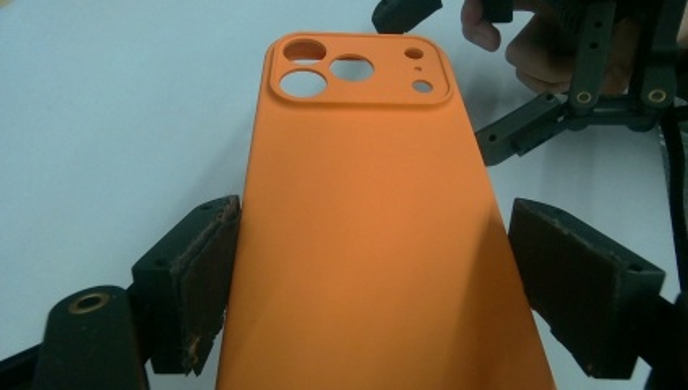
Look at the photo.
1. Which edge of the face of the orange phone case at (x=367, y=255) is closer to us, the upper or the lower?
the lower edge
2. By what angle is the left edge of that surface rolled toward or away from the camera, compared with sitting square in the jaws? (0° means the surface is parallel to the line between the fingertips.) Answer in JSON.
{"direction": "toward", "degrees": 4}
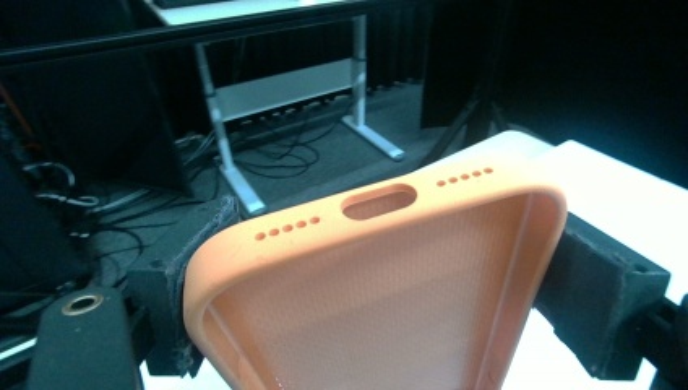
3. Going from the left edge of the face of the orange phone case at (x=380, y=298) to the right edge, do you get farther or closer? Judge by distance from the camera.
farther
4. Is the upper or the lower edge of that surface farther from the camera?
the lower edge
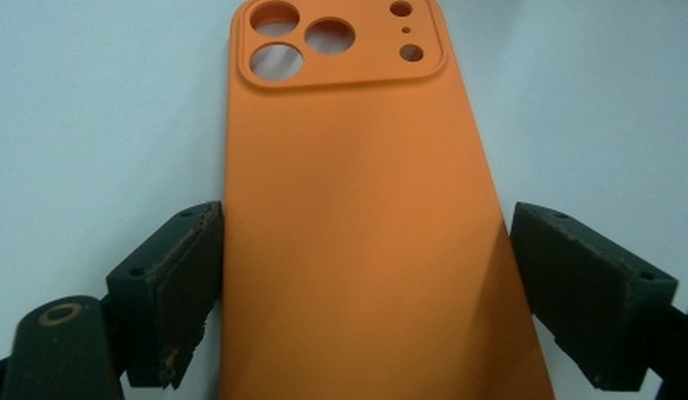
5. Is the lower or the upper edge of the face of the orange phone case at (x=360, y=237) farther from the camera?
the upper edge
